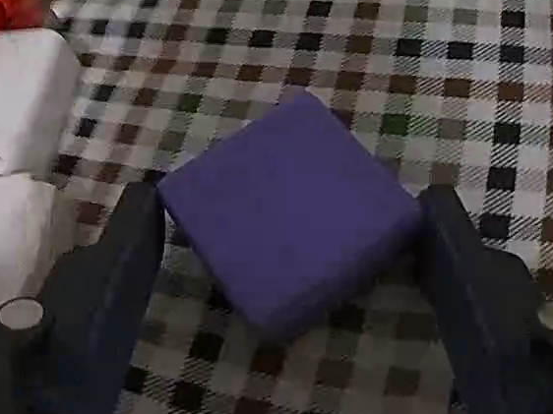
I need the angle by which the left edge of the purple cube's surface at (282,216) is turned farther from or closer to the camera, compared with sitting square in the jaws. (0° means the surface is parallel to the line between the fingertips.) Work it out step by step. Normal (right, down, forward): x=-0.14, y=-0.40, z=-0.91
Line between the fingertips: x=1.00, y=0.00, z=-0.01
Result: 7 degrees farther
